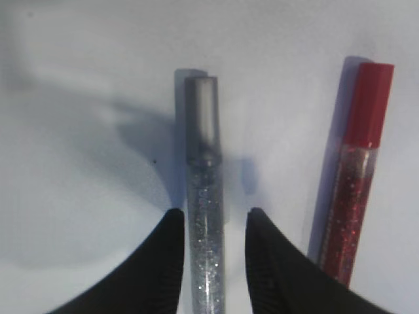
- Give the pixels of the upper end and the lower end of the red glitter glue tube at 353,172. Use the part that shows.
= 376,63 and 332,281
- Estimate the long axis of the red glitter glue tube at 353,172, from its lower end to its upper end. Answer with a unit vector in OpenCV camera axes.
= x=0.08, y=-0.96, z=-0.28
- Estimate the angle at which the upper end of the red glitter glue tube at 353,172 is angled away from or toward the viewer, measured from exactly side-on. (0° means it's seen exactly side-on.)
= 17° toward the viewer
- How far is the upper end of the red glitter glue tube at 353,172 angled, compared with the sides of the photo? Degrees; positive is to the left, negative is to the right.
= -11
